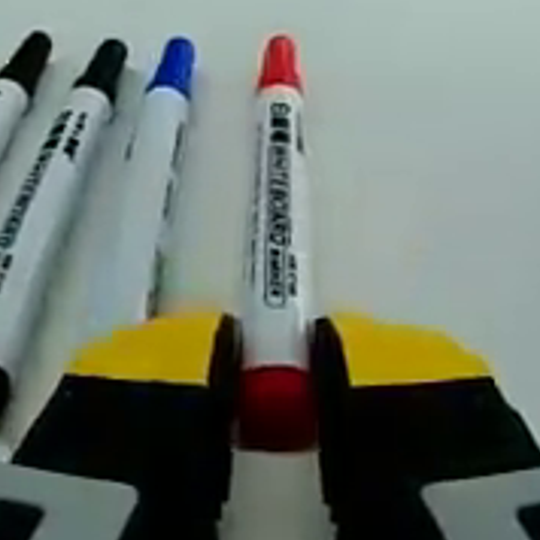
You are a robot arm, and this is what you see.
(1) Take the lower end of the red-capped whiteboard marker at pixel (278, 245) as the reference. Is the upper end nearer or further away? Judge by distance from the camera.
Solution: further away
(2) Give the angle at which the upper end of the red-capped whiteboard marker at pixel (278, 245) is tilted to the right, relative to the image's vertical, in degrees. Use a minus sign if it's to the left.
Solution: 1
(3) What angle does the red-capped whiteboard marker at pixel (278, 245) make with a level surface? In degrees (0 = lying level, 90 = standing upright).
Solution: 3°
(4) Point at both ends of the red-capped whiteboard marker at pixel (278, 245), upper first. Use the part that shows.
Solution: (282, 37) and (272, 450)
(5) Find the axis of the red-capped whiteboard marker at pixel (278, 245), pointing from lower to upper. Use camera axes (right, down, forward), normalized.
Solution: x=0.03, y=-0.75, z=0.66
